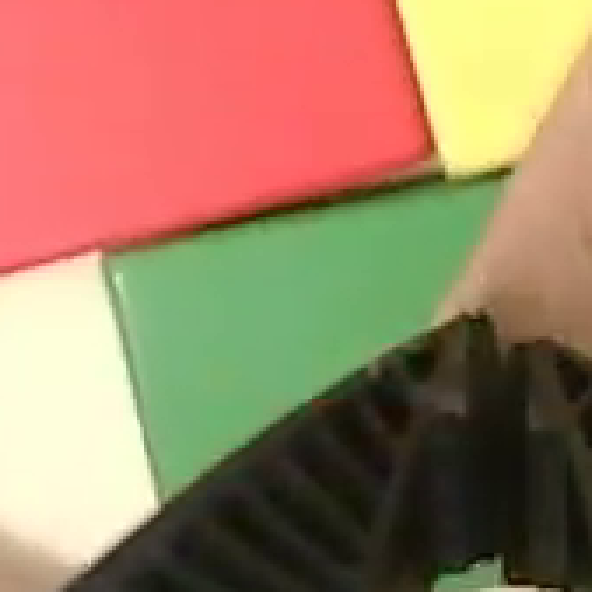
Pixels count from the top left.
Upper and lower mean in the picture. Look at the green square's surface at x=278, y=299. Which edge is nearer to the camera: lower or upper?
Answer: upper
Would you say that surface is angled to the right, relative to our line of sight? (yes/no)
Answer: no
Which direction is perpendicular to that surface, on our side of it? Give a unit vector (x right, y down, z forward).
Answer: [-0.16, 0.29, -0.94]
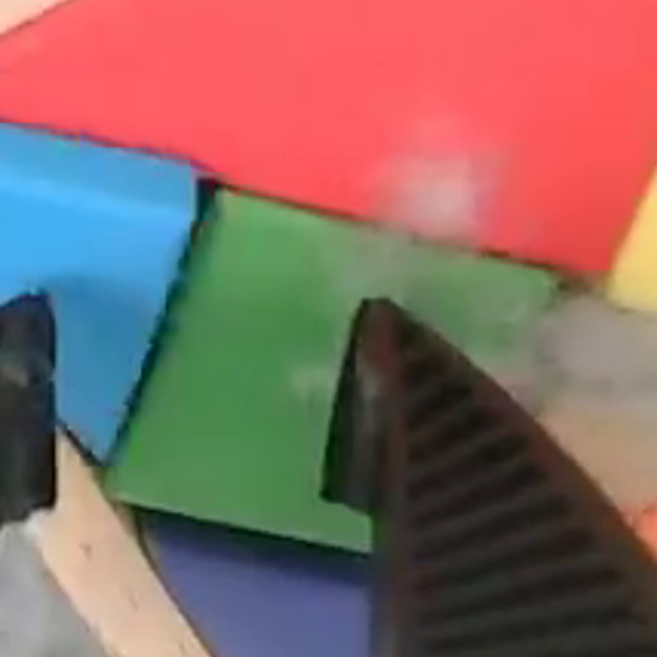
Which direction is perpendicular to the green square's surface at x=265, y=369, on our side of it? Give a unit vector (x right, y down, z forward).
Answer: [0.14, 0.45, -0.88]
